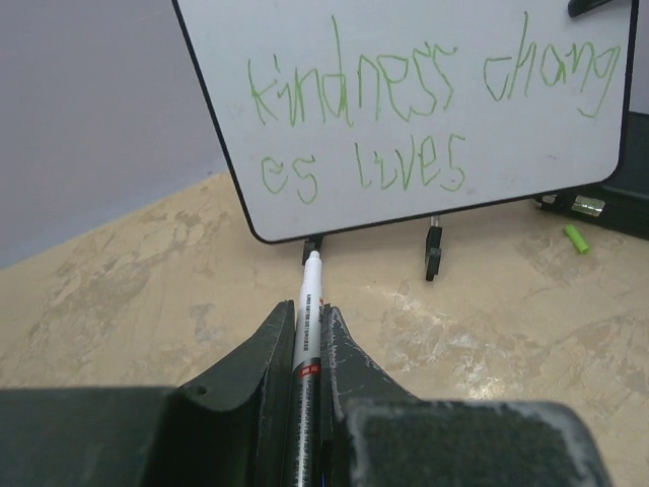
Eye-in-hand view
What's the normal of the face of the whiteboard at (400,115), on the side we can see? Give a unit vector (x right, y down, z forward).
x=-0.05, y=0.48, z=-0.87
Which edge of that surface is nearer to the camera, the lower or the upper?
the upper edge
